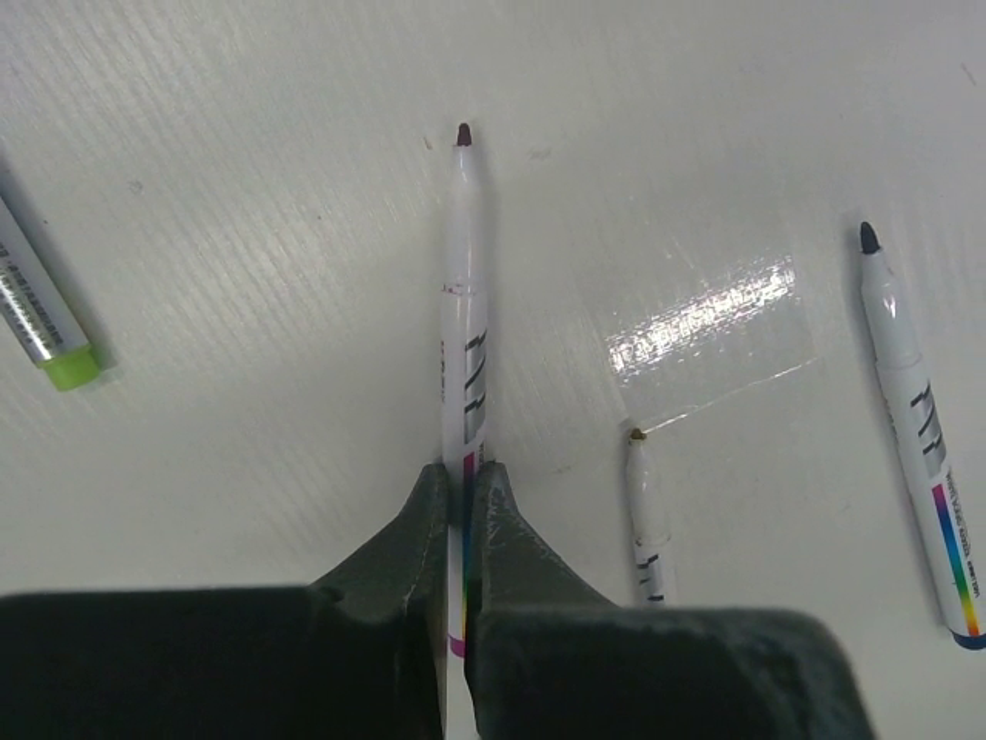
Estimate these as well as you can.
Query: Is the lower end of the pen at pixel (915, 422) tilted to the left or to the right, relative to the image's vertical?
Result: Right
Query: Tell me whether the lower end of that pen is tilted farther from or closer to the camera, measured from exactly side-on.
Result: Farther
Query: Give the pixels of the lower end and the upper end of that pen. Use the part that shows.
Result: (973, 648) and (864, 222)
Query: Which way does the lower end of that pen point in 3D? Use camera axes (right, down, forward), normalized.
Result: [0.43, 0.85, 0.29]
